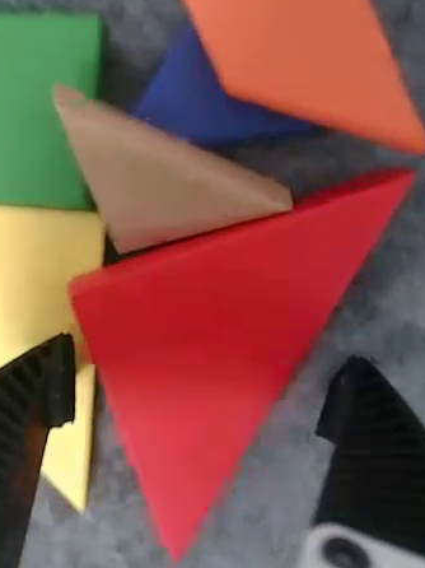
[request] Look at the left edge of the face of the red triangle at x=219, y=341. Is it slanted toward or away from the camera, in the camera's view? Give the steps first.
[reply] Normal (right, down, forward): [0.13, 0.37, -0.92]
Result: Toward
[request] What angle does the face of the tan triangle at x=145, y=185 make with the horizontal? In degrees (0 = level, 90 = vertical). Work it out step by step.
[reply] Normal (right, down, forward): [0.05, 0.63, -0.78]
Up: [0.01, 0.23, -0.97]
Result: 26°
